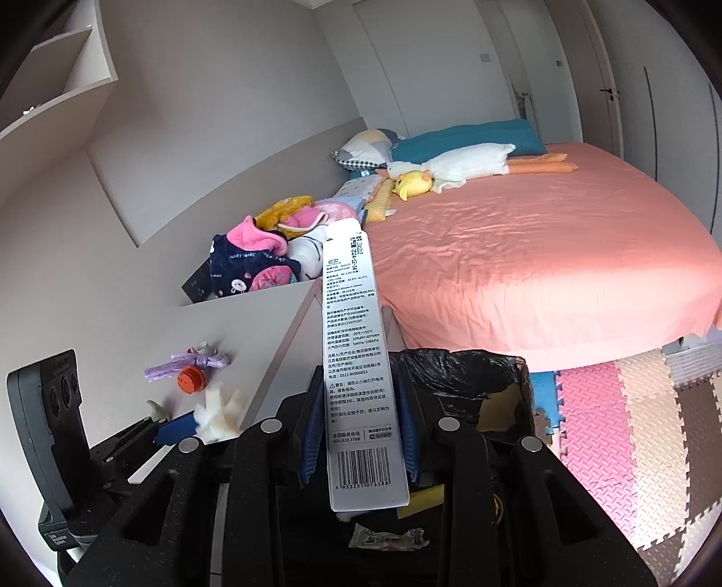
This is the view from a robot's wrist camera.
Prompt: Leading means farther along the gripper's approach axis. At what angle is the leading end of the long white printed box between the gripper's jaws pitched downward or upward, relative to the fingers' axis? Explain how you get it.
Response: Ends: upper (341,220); lower (372,510)
Axis, lower to upper (right, down, forward): [-0.10, -0.78, 0.62]
Fingers: [0.00, -0.22, 0.98]
Result: upward by 39 degrees

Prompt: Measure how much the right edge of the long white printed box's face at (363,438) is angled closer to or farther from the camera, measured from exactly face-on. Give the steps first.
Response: Normal (right, down, forward): [-0.18, -0.55, -0.82]
Result: closer to the camera by 10 degrees

